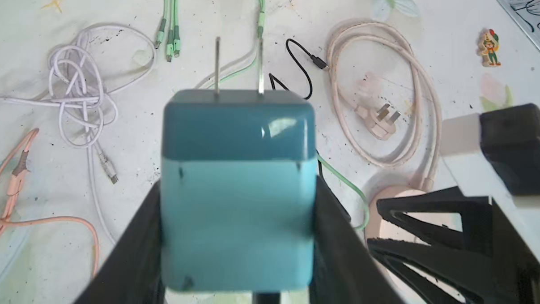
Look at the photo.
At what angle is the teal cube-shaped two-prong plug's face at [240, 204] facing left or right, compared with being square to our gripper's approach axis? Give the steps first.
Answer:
Normal (right, down, forward): [0.15, 0.38, -0.91]
Fingers: [-0.09, -0.74, 0.66]
Result: right by 2°
